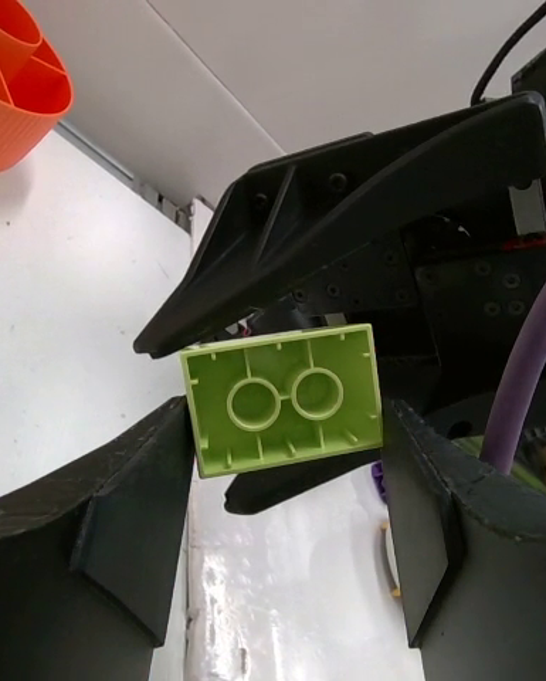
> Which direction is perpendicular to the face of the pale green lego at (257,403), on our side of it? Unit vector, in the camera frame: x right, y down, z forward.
[0.09, 0.06, -0.99]
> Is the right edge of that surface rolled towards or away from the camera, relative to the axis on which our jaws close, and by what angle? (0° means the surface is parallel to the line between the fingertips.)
9° away from the camera
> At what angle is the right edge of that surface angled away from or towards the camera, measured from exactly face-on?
4° away from the camera
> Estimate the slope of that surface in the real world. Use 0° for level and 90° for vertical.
62°
